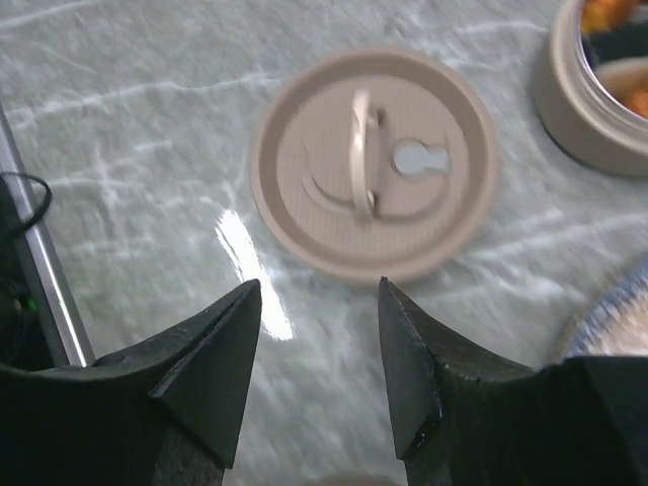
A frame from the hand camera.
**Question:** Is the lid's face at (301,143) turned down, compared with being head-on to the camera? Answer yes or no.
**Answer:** no

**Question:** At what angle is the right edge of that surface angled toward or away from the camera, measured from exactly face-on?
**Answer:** 13° toward

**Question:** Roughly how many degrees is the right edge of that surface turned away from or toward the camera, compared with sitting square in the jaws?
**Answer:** 7° toward

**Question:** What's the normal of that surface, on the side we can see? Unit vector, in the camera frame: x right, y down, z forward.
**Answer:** (-0.16, -0.13, -0.98)

